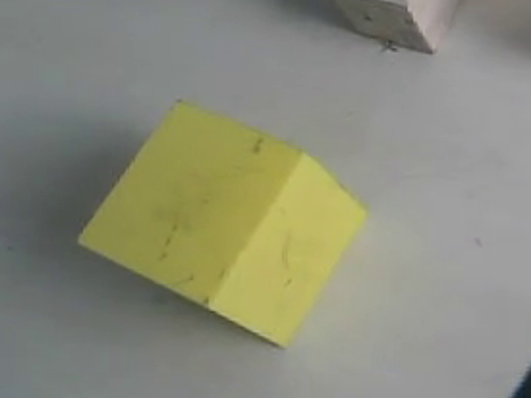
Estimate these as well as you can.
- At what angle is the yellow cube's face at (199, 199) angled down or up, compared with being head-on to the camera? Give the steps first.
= Normal (right, down, forward): [-0.43, -0.38, -0.82]
Result: 26 degrees up
